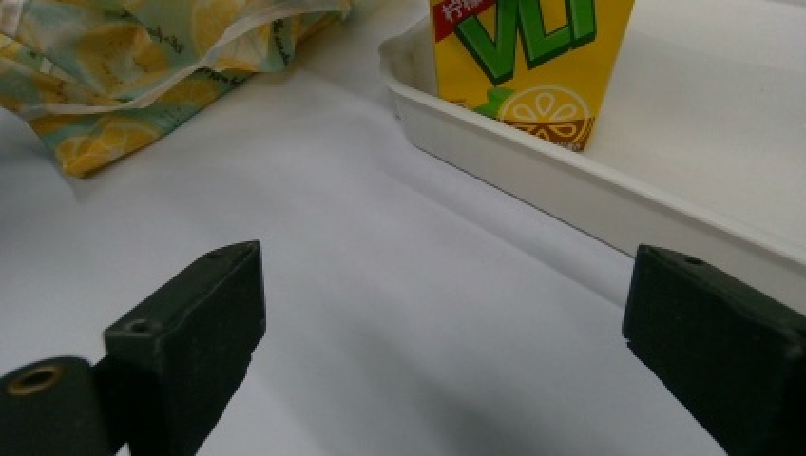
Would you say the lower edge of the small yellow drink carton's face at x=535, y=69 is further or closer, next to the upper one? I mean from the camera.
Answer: Further
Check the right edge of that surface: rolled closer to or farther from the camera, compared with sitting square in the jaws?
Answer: Closer
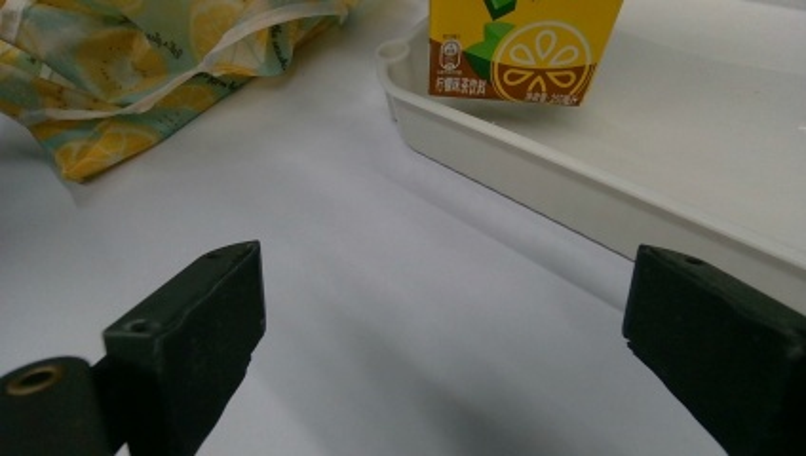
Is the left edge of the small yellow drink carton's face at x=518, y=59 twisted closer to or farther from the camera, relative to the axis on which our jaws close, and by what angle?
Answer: 9 degrees farther
